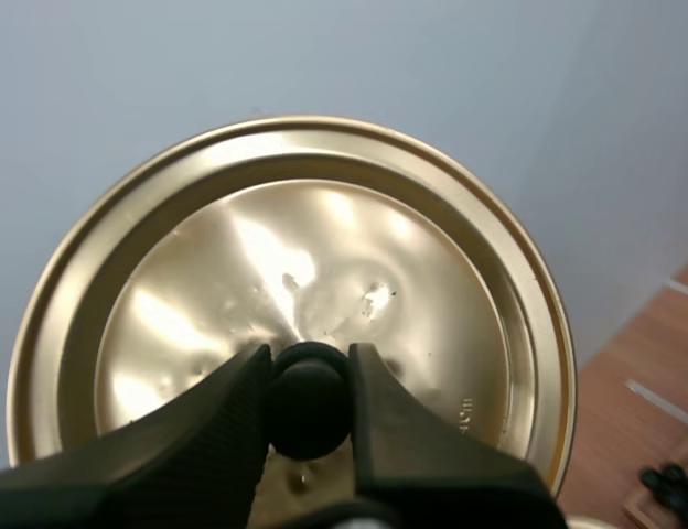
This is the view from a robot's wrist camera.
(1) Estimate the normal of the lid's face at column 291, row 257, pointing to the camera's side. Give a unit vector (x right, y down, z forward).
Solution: [0.04, -0.12, -0.99]
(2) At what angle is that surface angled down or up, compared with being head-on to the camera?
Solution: 8 degrees up
